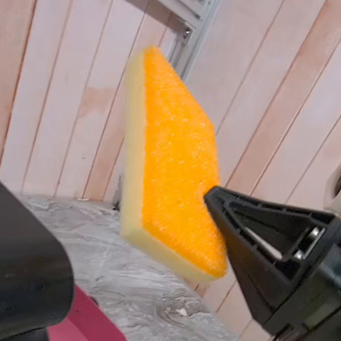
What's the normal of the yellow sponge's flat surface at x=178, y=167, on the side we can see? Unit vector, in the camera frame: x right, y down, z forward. [0.75, -0.41, -0.52]
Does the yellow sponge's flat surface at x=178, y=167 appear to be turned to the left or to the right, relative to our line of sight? Right
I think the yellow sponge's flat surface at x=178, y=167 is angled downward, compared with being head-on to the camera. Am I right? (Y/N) N
